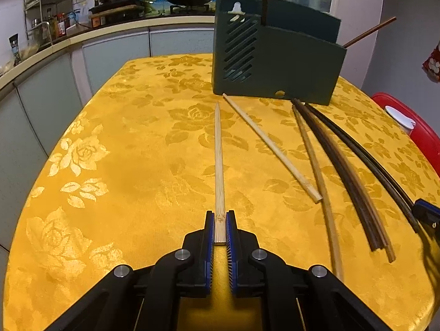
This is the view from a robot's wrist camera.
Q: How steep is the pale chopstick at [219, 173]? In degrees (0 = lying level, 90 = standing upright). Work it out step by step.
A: Ends: lower [220, 244]; upper [217, 102]
Axis, upper to lower (right, down, forward): (0.02, 0.70, -0.71)
Up: (0.06, -0.70, -0.71)
Result: 1 degree
